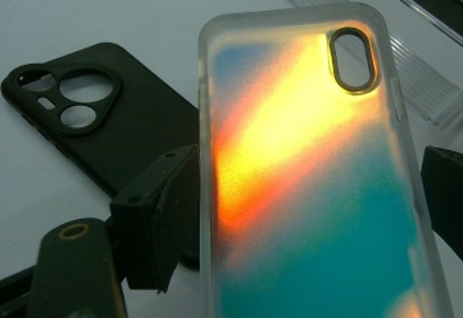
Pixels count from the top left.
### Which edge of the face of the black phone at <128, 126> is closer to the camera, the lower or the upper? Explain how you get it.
Normal (right, down, forward): (0.17, -0.53, -0.83)
Result: Lower

